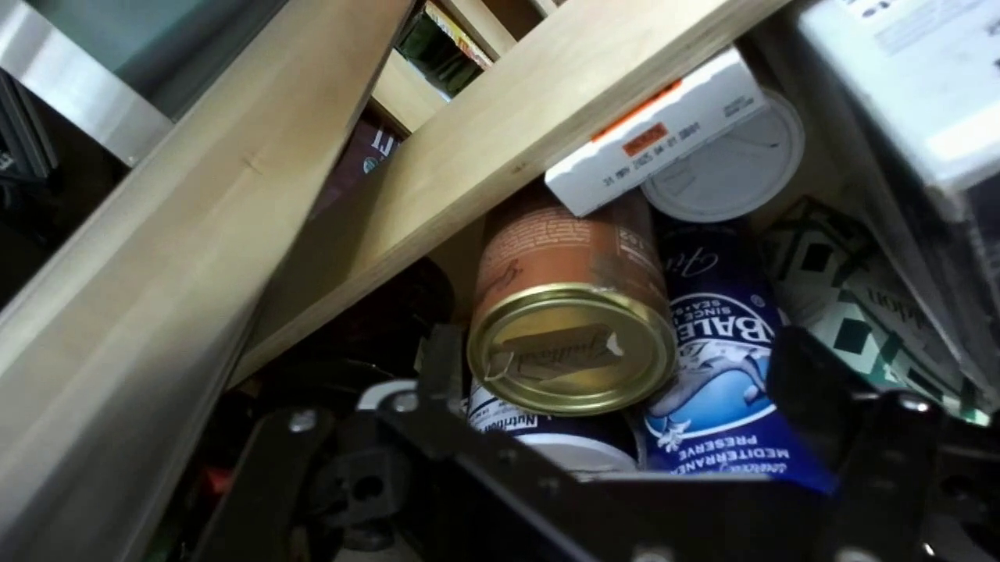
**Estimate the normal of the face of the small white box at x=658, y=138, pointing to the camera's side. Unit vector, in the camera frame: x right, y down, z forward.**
(-0.12, 0.66, -0.74)

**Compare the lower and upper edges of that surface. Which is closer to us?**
Upper.

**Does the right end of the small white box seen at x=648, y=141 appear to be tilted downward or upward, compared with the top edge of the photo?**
Up.

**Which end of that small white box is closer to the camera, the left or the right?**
Right.

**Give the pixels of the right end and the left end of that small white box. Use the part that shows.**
x=753, y=76 and x=556, y=199

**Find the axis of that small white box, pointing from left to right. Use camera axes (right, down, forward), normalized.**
(0.75, -0.43, -0.50)

